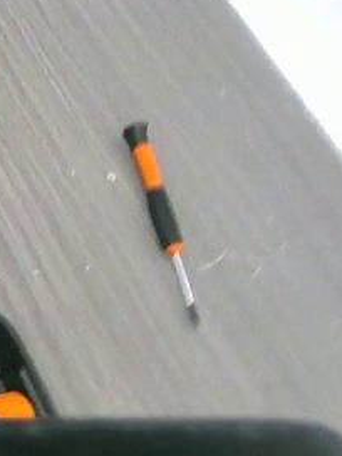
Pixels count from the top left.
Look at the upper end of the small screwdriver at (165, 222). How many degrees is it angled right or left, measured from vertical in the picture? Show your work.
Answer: Ends: upper (134, 122); lower (197, 325)
Result: 17 degrees left
